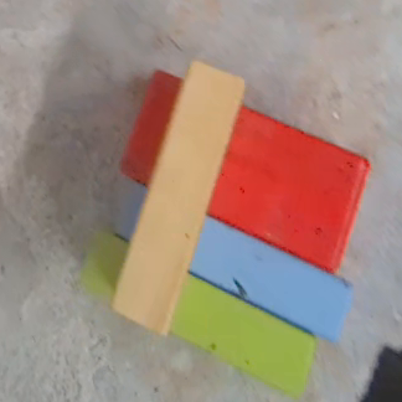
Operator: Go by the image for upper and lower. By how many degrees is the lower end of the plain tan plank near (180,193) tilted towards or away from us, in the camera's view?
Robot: 2 degrees away
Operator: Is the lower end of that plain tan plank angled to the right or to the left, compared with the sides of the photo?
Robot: Left
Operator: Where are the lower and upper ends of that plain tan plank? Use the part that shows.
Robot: (140,324) and (219,68)
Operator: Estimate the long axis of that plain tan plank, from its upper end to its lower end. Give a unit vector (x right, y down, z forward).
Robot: x=-0.34, y=0.94, z=0.03
